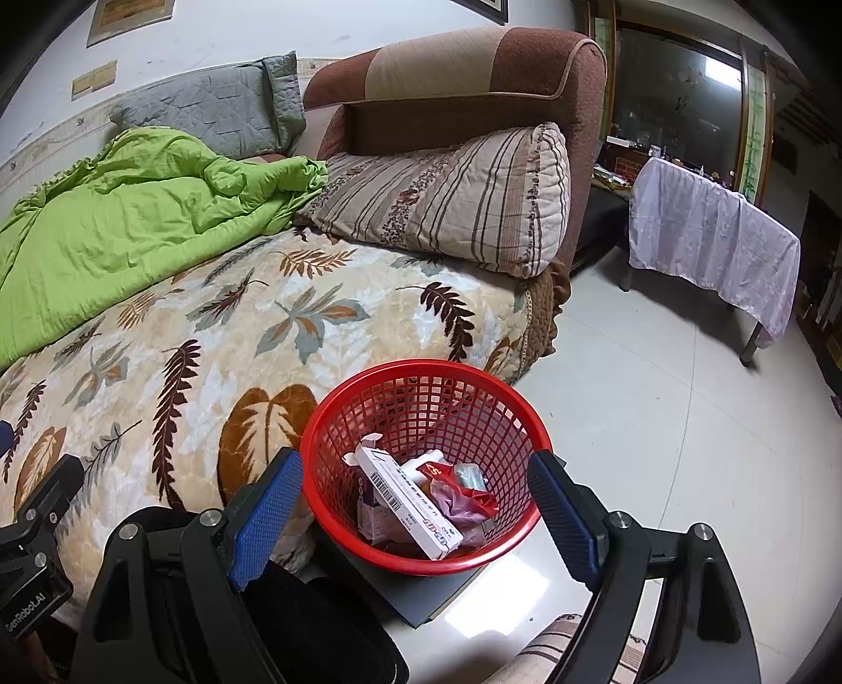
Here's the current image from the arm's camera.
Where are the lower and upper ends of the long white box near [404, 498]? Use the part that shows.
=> [450, 553] and [360, 440]
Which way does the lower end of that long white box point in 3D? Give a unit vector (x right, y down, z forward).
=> x=0.61, y=0.57, z=-0.54
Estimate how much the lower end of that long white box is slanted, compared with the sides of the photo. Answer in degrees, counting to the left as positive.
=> -38
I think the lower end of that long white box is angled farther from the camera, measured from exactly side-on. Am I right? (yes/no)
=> no
